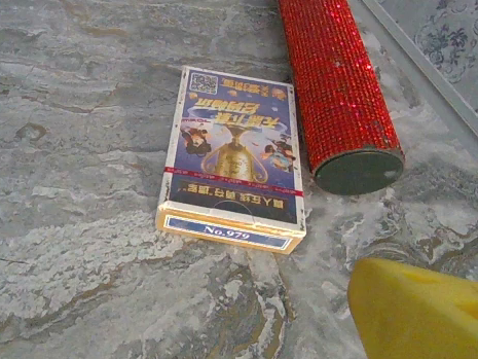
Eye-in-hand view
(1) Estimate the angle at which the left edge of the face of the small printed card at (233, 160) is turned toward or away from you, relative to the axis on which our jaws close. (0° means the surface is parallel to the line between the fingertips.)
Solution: toward by 5°
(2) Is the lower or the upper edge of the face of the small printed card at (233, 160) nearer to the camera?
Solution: lower
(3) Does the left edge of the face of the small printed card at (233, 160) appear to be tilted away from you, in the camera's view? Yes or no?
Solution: no
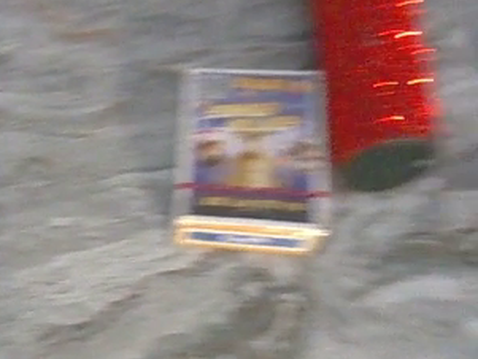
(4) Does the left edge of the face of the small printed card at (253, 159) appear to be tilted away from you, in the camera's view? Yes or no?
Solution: no
